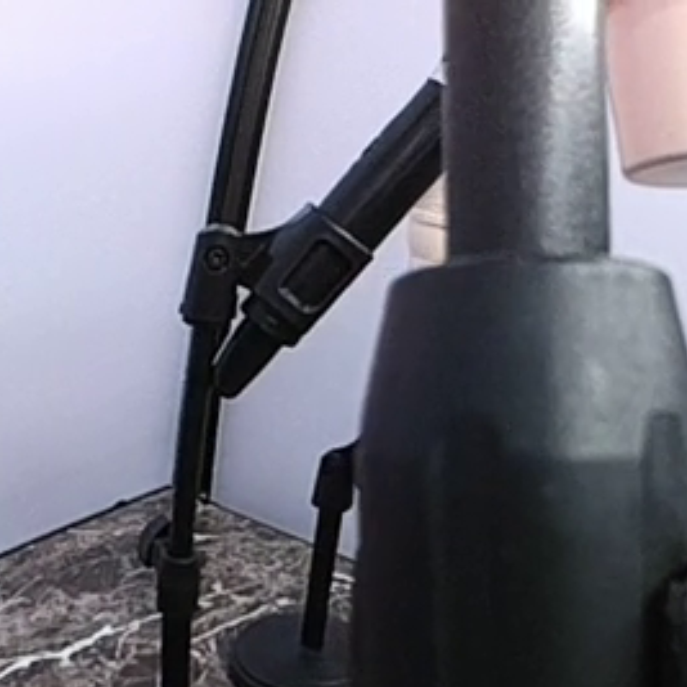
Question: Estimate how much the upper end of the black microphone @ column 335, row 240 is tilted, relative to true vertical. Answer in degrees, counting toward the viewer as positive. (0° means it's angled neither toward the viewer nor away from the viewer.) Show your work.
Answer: Ends: upper column 462, row 100; lower column 217, row 387
Axis, lower to upper (right, down, forward): [0.63, -0.77, -0.09]
Up: [0.15, -0.97, -0.21]
Result: -6

